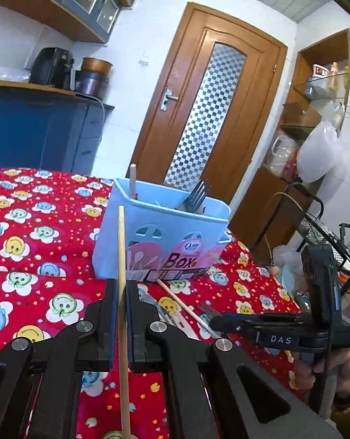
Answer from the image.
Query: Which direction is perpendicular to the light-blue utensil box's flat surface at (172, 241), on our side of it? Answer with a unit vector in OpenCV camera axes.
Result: [0.44, 0.54, -0.72]
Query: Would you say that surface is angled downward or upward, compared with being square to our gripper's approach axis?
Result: Downward.
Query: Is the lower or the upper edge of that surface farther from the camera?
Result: The lower edge.
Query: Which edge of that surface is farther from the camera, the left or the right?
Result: The right edge.
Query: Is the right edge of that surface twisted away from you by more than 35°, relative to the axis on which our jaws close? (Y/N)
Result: N
